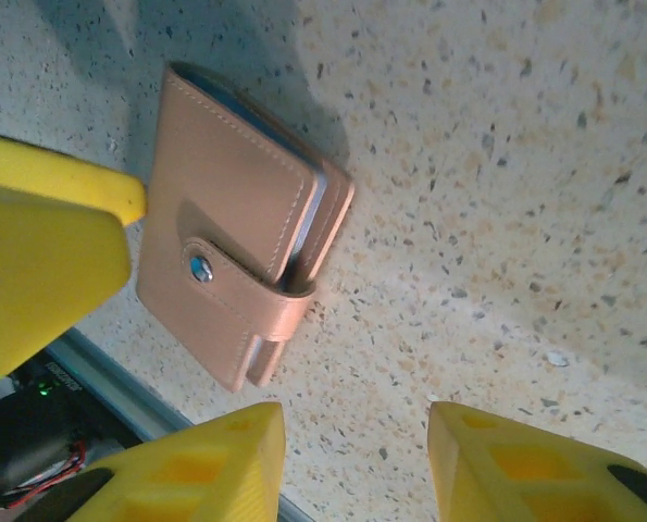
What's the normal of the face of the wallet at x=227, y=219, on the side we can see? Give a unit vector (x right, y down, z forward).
[-0.60, 0.31, -0.73]
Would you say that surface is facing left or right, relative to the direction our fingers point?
Left.
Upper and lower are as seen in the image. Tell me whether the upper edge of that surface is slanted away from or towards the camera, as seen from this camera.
Towards.
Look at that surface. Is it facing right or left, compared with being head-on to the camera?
Left.
